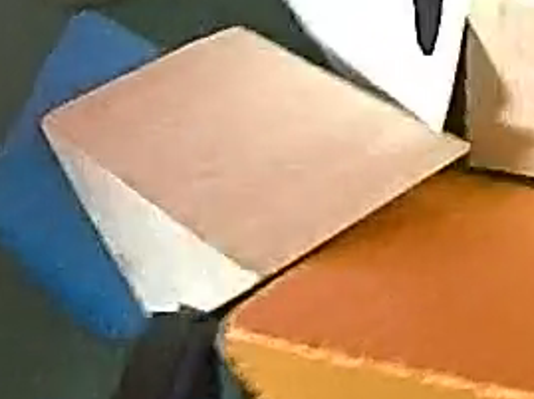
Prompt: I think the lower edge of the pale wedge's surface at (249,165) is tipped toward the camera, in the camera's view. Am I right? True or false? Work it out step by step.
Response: Normal (right, down, forward): [-0.03, -0.71, -0.71]
Result: True

